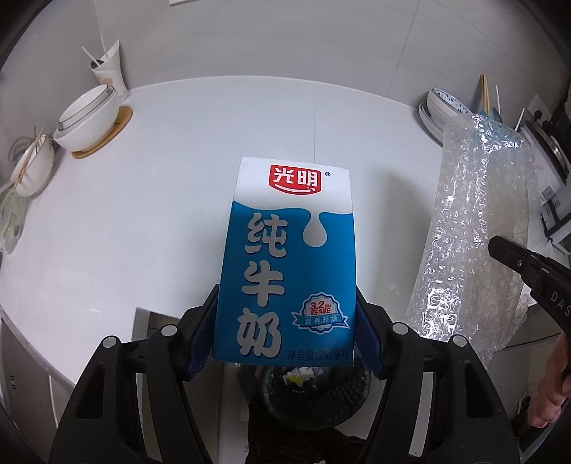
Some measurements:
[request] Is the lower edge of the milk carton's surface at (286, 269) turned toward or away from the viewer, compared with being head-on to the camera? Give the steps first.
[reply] Normal (right, down, forward): x=0.09, y=-0.39, z=-0.92
Result: toward the viewer
